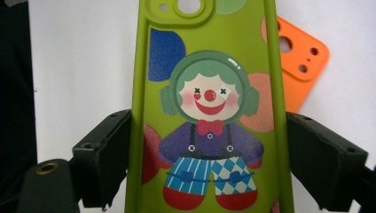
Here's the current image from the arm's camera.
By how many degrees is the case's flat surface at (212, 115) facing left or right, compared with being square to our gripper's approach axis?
left by 1°
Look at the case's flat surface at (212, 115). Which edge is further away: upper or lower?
the upper edge
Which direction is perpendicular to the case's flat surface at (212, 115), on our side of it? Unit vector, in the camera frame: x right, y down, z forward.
[0.00, -0.21, -0.98]
